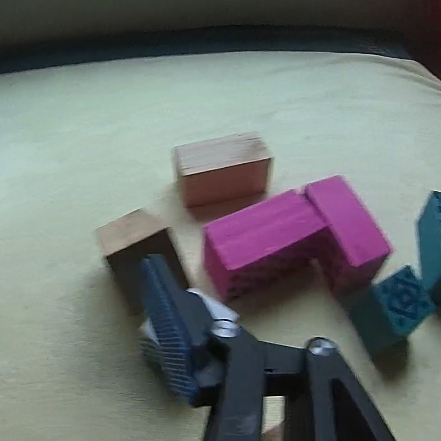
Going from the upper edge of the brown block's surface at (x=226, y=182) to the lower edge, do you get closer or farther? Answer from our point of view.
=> farther
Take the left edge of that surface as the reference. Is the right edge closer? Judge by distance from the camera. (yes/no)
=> no
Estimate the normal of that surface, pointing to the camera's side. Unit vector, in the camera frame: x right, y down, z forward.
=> (0.31, 0.61, -0.73)
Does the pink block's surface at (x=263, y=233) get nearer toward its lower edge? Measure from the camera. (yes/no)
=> yes
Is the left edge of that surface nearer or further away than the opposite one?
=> nearer
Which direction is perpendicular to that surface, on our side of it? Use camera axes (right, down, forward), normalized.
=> (0.07, -0.59, -0.80)
